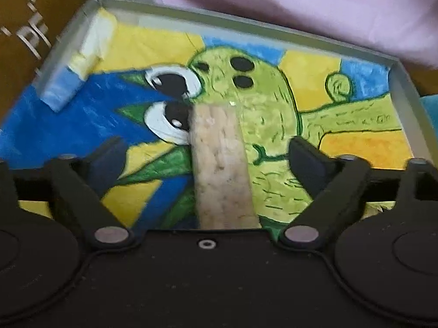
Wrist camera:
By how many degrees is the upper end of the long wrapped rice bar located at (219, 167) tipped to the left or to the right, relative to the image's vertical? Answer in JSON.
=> {"direction": "left", "degrees": 7}
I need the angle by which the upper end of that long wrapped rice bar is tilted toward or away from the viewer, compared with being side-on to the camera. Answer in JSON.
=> {"direction": "away", "degrees": 30}
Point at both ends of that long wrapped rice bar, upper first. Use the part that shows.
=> (211, 101) and (227, 233)
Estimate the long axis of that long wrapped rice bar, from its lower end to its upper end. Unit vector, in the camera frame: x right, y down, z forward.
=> x=-0.10, y=-0.86, z=0.49
